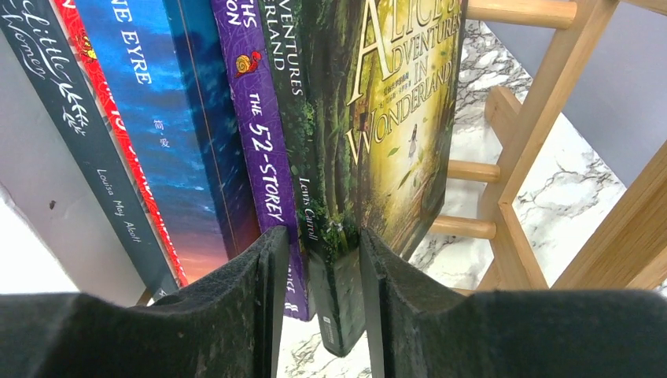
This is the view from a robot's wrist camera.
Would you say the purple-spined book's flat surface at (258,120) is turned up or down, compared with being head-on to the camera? down
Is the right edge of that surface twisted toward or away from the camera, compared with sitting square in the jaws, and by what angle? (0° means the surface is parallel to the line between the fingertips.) toward the camera by 20 deg
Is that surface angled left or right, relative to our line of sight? left
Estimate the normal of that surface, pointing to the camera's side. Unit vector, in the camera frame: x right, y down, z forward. x=-0.34, y=0.57, z=-0.75
